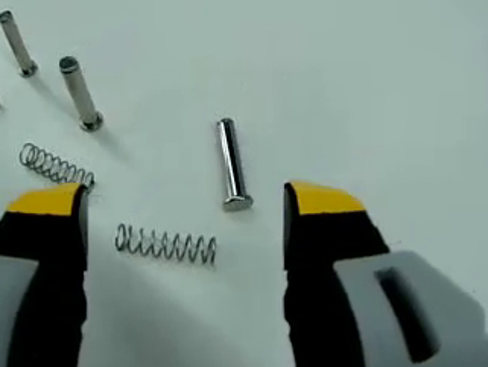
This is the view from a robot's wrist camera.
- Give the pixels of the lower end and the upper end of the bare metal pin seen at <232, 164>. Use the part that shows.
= <239, 210> and <223, 118>
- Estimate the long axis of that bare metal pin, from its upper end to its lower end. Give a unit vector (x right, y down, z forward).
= [0.17, 0.87, -0.46]
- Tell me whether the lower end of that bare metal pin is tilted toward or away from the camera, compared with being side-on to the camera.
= Toward the camera
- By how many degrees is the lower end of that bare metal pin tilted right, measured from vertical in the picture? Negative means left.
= 10
